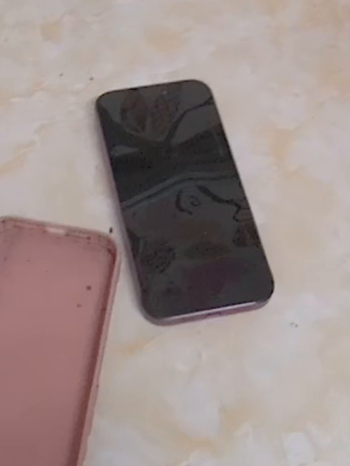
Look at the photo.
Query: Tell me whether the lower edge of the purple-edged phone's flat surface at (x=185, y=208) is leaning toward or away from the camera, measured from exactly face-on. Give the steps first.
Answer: Normal (right, down, forward): (0.10, -0.59, -0.80)
Result: Toward
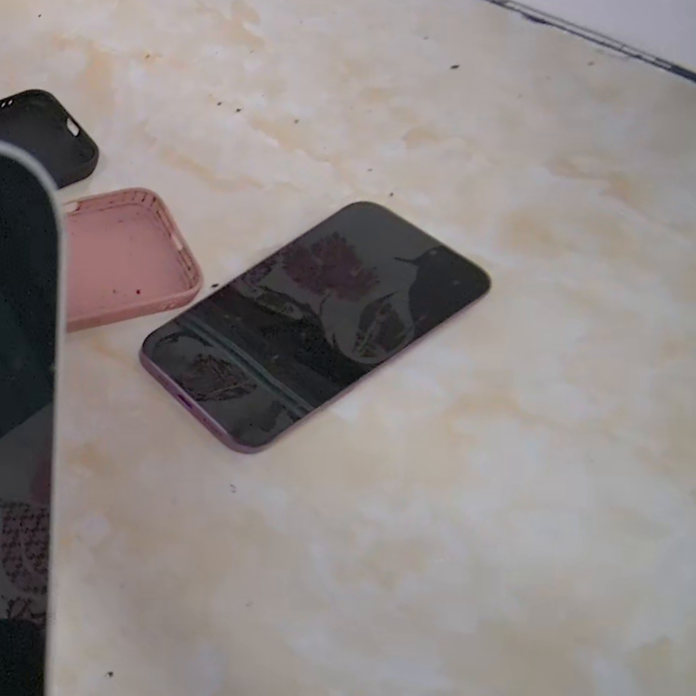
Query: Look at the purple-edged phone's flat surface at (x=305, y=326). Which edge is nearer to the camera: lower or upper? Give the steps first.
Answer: Normal (right, down, forward): (0.41, -0.57, -0.71)
Result: Lower
